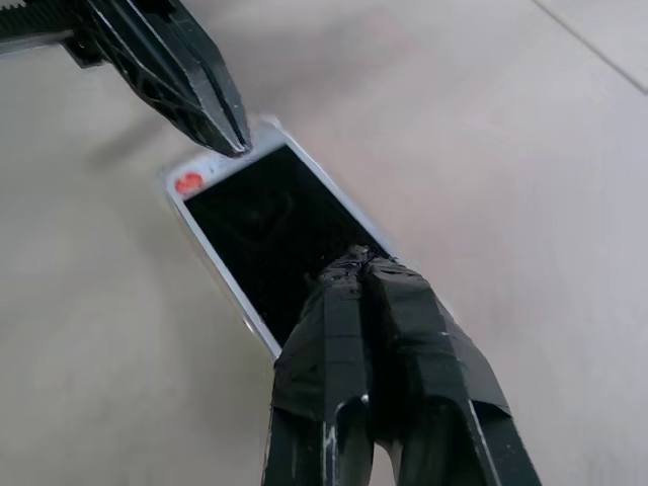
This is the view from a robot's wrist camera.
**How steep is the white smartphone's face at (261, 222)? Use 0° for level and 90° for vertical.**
2°

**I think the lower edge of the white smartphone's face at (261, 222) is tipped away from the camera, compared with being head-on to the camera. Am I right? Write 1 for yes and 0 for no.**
0

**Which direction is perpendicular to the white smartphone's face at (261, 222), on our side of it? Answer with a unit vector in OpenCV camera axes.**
x=-0.01, y=-0.43, z=-0.90

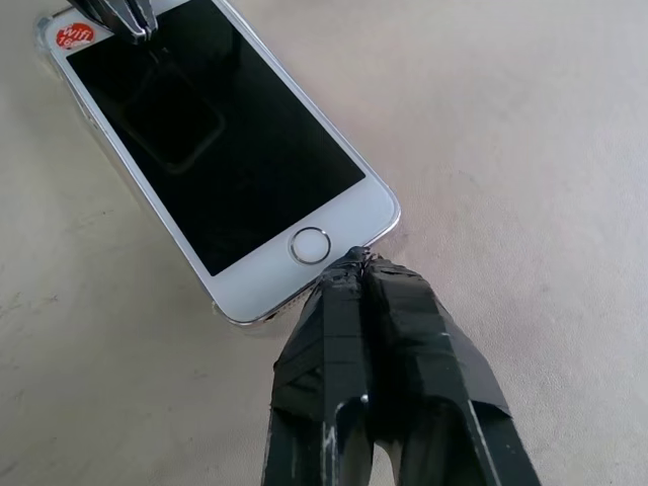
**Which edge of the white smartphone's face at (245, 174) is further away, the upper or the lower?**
the upper edge

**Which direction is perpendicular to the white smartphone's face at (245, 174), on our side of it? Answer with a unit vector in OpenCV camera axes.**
x=0.06, y=-0.33, z=-0.94

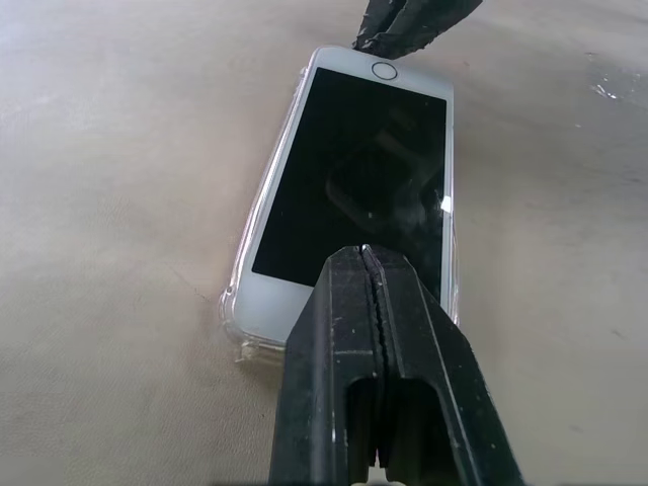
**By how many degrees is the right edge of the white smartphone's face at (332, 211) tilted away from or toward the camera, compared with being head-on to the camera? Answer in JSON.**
{"direction": "away", "degrees": 14}

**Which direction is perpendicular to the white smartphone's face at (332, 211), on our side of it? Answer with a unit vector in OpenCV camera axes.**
x=0.18, y=-0.51, z=-0.84

